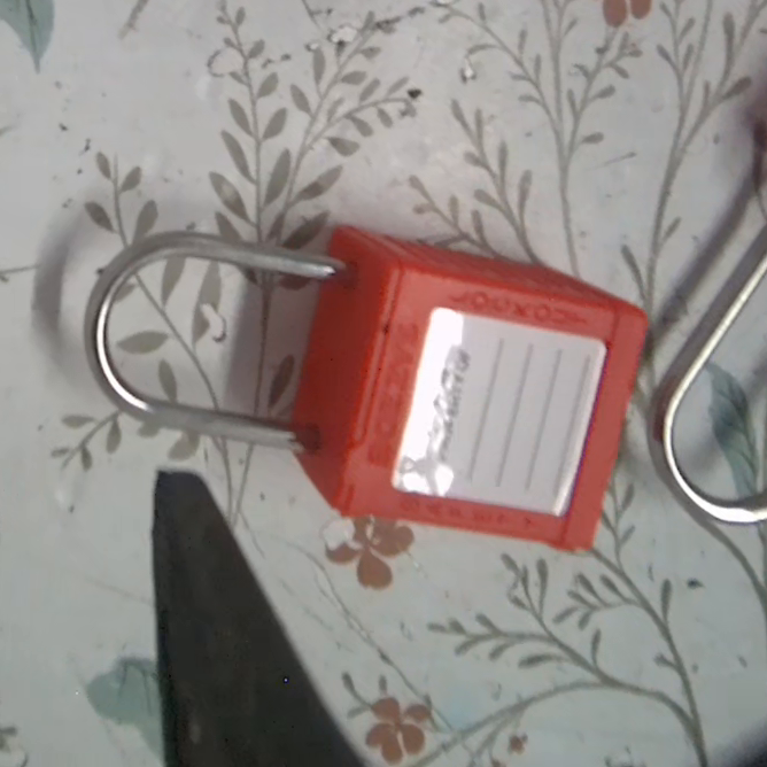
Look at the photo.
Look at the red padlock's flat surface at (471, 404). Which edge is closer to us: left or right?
the left edge
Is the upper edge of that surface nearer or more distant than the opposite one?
nearer
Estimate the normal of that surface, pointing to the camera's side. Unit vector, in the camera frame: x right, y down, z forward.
[0.44, 0.39, -0.81]
